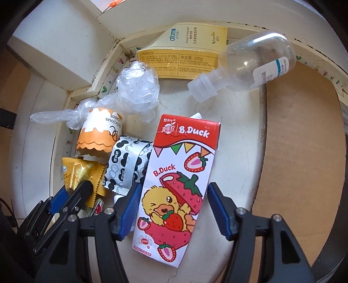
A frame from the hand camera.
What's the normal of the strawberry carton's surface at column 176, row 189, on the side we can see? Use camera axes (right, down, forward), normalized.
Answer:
[-0.29, -0.22, -0.93]
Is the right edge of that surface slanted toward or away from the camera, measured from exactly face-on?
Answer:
Toward.
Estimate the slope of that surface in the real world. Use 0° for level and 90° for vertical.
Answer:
2°.
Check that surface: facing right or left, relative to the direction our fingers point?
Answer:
Left.
